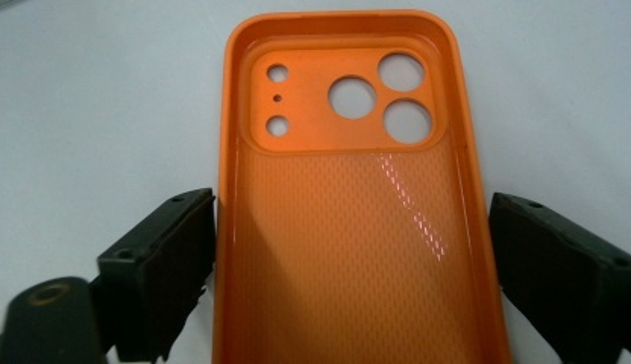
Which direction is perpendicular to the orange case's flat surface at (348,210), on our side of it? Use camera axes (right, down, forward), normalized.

[-0.01, -0.27, -0.96]

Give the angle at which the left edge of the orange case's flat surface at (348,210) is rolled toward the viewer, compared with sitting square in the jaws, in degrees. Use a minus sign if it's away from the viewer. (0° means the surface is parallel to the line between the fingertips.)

-1

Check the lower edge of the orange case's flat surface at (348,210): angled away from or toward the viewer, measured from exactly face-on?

toward the viewer

